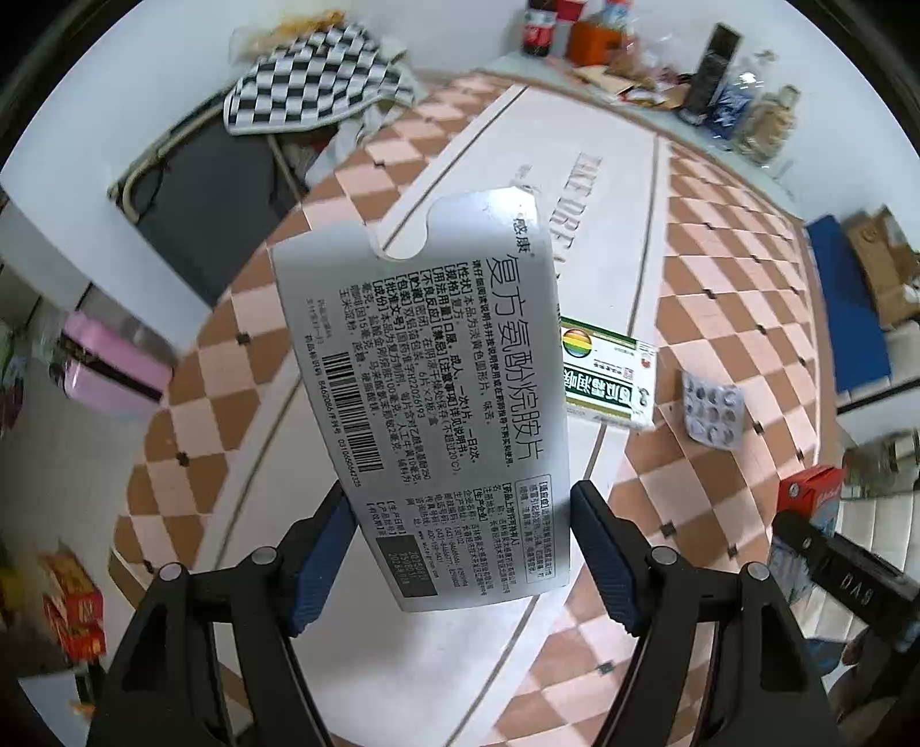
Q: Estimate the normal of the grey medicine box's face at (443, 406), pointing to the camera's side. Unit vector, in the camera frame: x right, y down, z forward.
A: [0.04, 0.33, -0.94]
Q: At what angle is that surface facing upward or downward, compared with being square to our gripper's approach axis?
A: Downward by 6°.
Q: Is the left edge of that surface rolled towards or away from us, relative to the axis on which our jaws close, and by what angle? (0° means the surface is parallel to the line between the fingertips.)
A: Towards us by 2°.
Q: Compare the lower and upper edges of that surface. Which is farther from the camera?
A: The lower edge.
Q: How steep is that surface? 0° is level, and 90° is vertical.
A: 39°.
